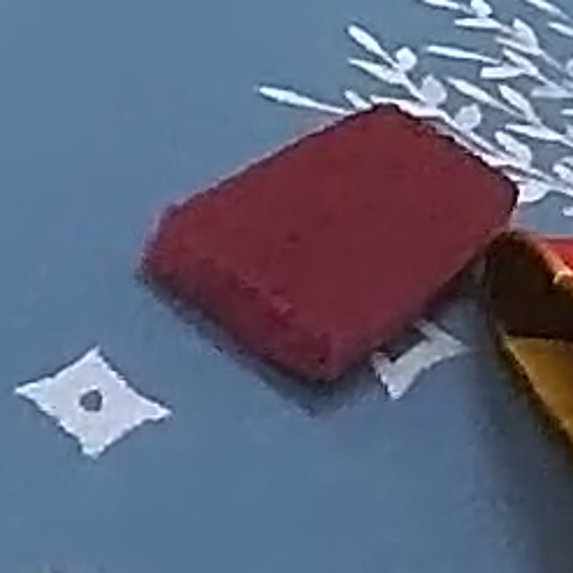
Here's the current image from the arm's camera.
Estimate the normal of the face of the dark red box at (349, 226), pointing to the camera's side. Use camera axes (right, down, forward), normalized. (0.30, -0.76, -0.58)
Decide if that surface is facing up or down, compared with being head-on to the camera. up
